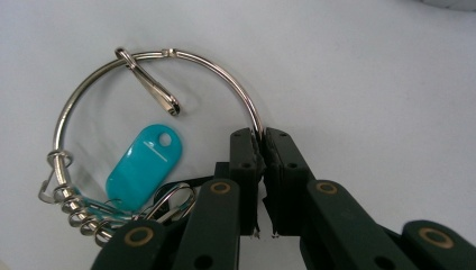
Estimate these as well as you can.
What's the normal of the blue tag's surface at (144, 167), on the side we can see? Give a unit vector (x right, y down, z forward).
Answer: x=-0.04, y=0.07, z=-1.00
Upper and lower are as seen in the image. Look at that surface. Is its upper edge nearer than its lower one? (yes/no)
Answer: yes
